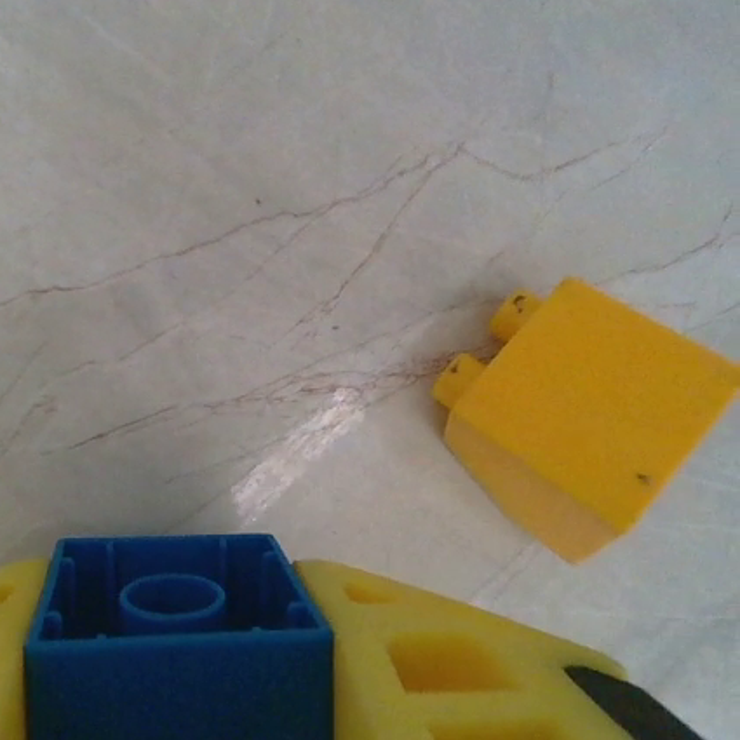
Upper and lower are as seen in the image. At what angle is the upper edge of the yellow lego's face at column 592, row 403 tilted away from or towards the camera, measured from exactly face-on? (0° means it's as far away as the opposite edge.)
away by 19 deg
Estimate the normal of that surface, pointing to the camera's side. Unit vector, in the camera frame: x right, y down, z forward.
x=-0.04, y=-0.35, z=-0.94
